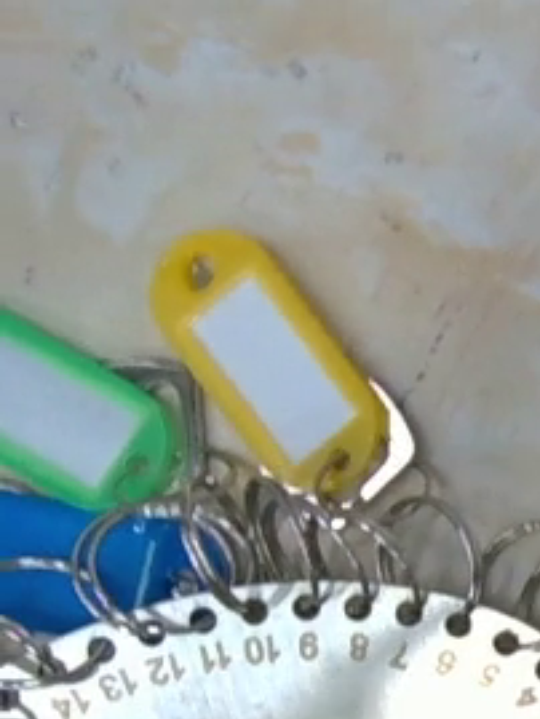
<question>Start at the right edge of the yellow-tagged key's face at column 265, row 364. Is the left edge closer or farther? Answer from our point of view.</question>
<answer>farther</answer>
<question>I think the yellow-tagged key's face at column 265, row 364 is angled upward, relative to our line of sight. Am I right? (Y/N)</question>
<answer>Y</answer>
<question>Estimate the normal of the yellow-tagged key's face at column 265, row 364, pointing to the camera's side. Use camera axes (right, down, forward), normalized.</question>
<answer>[-0.46, -0.20, -0.87]</answer>
